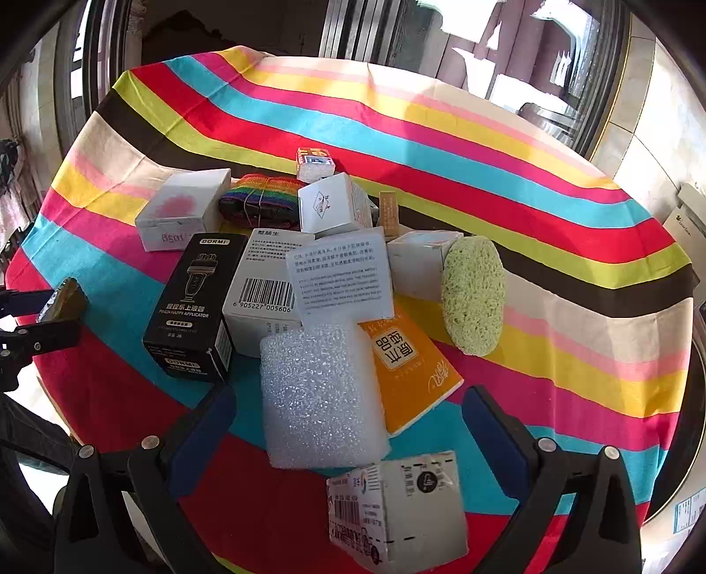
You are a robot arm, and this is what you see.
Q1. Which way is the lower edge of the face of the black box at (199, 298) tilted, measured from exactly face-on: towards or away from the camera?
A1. Towards.

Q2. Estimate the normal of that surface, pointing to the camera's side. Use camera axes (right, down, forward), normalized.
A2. (0.18, -0.65, -0.73)

